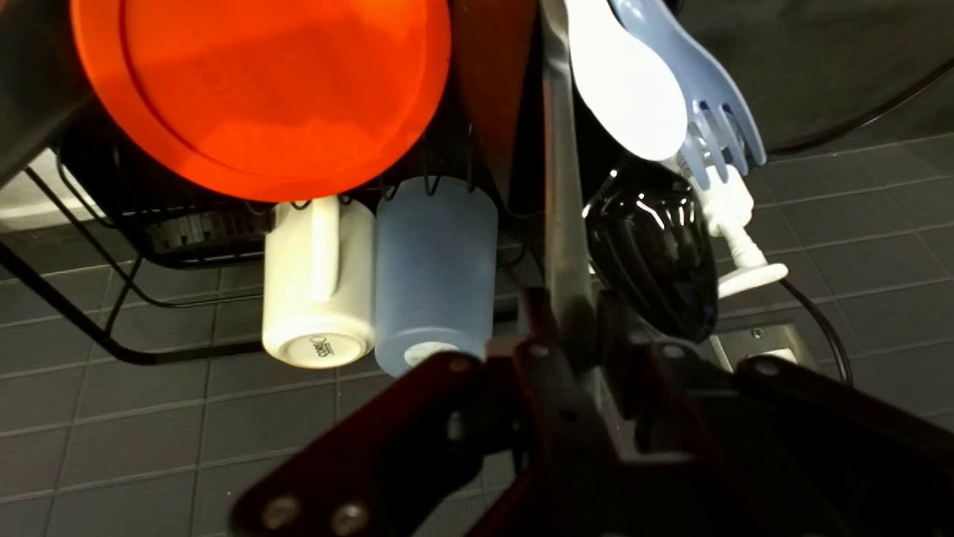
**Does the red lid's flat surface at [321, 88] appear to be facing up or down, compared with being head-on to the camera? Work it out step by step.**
Normal (right, down, forward): x=0.26, y=0.60, z=-0.75
Result: down

